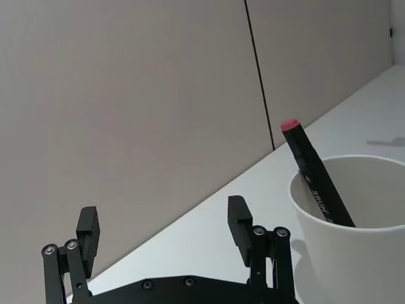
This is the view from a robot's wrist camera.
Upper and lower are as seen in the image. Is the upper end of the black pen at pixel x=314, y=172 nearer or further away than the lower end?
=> Nearer.
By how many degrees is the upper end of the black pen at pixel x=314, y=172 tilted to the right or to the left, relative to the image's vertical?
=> 28 degrees left.
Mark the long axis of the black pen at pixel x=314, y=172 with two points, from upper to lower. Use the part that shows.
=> x=287, y=121 and x=344, y=229
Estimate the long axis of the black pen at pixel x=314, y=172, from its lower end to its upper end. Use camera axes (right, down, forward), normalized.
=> (-0.44, -0.88, -0.14)
